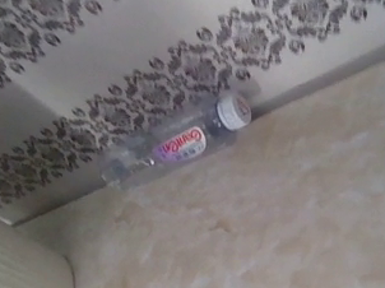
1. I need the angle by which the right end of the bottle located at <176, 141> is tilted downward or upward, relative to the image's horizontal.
26° up.
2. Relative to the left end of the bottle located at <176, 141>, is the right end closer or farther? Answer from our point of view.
Closer.
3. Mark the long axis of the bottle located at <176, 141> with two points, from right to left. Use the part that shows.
<249, 106> and <102, 178>
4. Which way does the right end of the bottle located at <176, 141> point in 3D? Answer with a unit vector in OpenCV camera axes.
x=0.73, y=-0.35, z=-0.59
